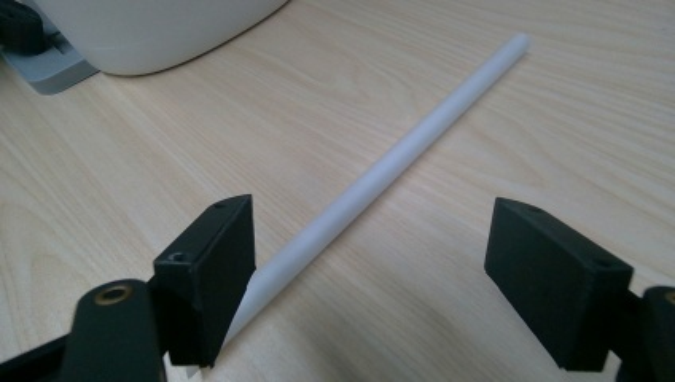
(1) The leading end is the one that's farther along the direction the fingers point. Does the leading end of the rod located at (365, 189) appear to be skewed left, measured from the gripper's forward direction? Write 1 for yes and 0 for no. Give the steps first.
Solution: Ends: right (527, 37); left (214, 331)
Axis, left to right (right, down, forward): (0.69, -0.62, 0.37)
Fingers: (-0.01, -0.31, 0.95)
Result: 0
